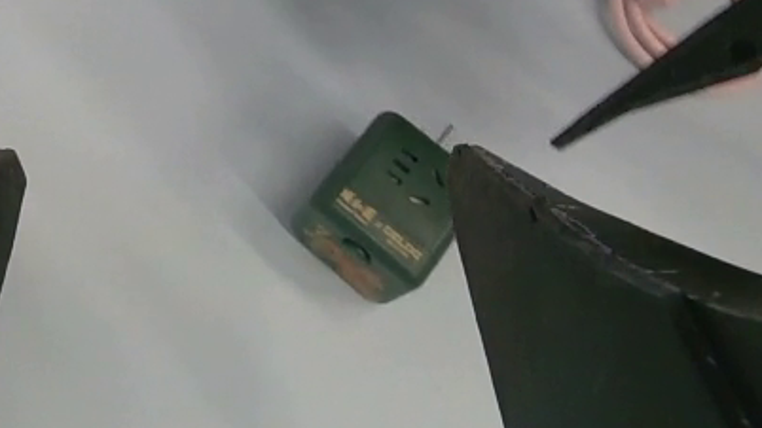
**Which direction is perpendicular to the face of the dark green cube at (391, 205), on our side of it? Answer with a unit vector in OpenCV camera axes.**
[0.27, -0.23, -0.94]

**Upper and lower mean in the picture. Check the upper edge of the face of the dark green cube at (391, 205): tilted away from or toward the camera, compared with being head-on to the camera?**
away

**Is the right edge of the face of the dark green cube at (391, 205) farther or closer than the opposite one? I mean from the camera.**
farther

